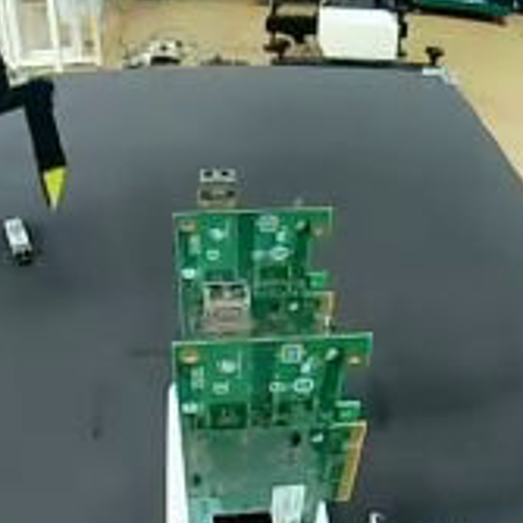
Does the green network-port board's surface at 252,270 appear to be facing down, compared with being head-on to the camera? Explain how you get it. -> Normal (right, down, forward): (0.07, 0.59, -0.80)
Result: Yes
